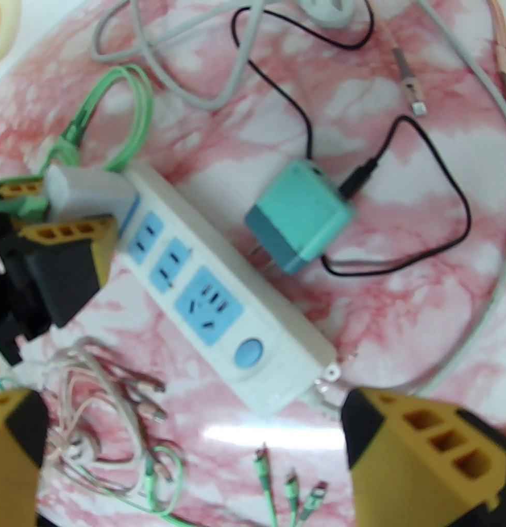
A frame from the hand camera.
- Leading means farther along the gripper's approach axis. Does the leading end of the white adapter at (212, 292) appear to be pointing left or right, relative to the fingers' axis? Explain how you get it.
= Ends: upper (114, 178); lower (310, 403)
Axis, lower to upper (right, down, forward): x=-0.67, y=-0.70, z=0.24
Fingers: x=-0.15, y=-0.49, z=0.86
Result: left
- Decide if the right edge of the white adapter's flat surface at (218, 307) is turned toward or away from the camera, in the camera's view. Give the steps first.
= Normal (right, down, forward): x=-0.40, y=0.06, z=-0.91
Result: toward the camera
